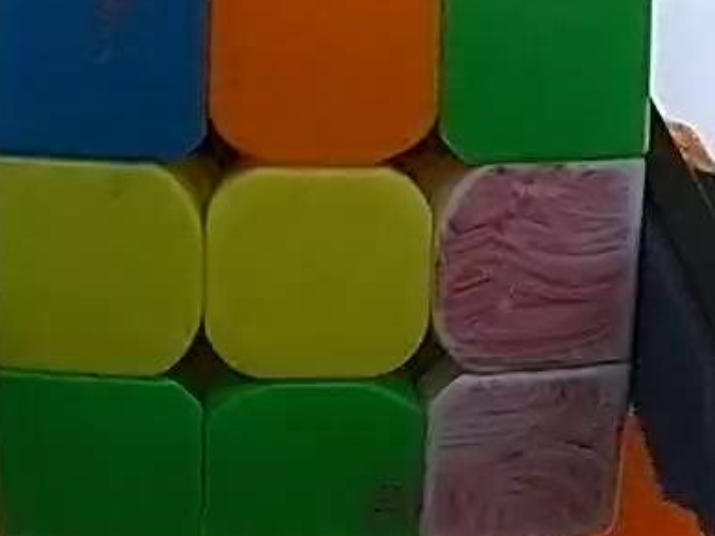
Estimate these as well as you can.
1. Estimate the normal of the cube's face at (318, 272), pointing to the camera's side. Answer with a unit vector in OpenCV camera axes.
[0.09, 0.31, -0.95]
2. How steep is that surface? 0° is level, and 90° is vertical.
20°
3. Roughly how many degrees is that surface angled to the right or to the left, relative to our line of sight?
3° to the right
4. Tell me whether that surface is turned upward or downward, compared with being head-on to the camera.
downward
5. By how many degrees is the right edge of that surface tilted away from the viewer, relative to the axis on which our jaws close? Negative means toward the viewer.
1
